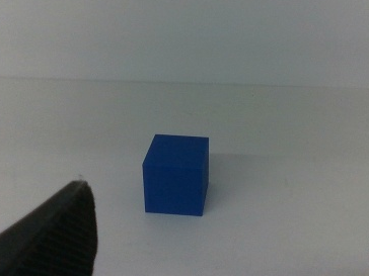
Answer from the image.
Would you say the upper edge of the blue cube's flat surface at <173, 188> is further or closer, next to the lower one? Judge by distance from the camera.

closer

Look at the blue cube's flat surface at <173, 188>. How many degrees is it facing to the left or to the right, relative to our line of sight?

left by 13 degrees

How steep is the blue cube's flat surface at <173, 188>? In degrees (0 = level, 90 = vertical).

86 degrees

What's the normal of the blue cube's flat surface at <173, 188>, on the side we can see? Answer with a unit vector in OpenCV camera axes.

x=-0.15, y=0.55, z=-0.82

